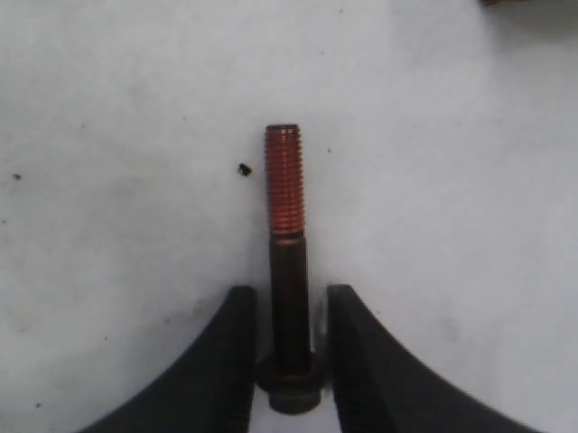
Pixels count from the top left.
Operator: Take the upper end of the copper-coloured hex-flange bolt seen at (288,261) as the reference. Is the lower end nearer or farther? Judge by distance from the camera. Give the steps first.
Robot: Ends: lower (291,413); upper (285,124)
Axis, upper to lower (right, down, forward): x=0.02, y=0.98, z=0.19
Result: Farther.
